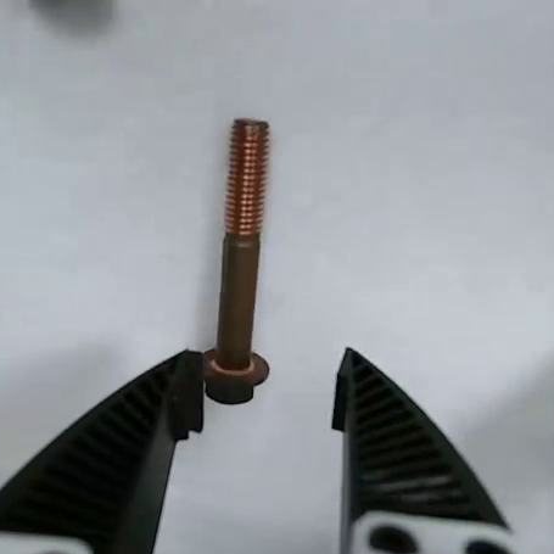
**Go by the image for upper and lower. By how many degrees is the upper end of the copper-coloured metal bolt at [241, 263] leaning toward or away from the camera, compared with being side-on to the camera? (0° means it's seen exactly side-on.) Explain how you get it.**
Ends: upper [250, 119]; lower [231, 403]
Axis, lower to upper (right, down, forward): x=0.08, y=-0.95, z=-0.31
Result: toward by 18 degrees

